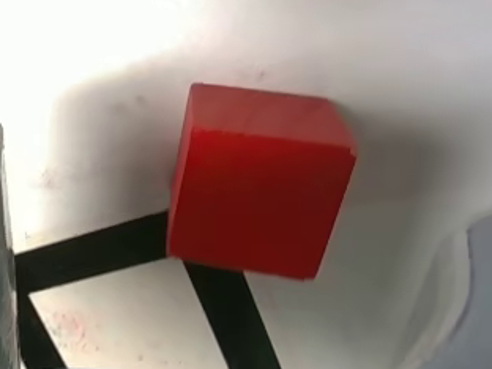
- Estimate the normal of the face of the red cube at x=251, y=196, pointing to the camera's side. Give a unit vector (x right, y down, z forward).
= [0.06, 0.42, -0.91]
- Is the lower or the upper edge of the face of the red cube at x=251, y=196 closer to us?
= The upper edge.
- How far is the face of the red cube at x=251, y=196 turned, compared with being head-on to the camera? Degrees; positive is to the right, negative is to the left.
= 4
